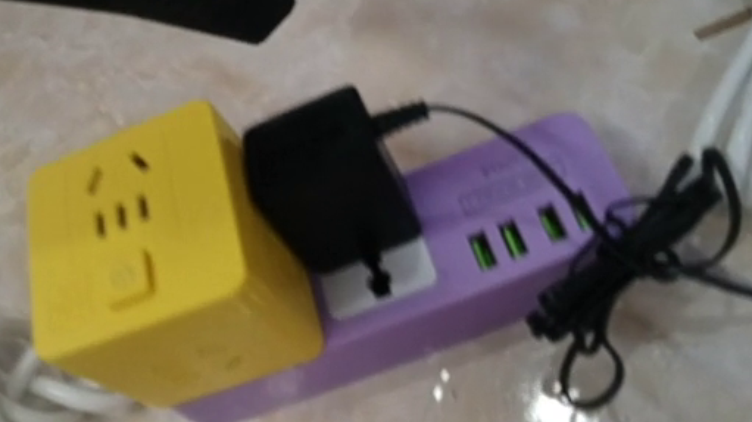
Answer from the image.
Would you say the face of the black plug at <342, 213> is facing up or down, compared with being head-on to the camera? Down
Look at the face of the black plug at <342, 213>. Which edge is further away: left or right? The right edge
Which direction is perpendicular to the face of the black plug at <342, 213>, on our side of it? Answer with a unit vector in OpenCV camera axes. (0.27, 0.78, -0.56)
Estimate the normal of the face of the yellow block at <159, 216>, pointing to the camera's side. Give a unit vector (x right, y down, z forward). (-0.23, -0.44, -0.87)
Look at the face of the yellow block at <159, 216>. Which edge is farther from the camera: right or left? The left edge
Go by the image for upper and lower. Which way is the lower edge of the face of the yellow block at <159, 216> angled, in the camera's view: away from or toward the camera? Toward the camera
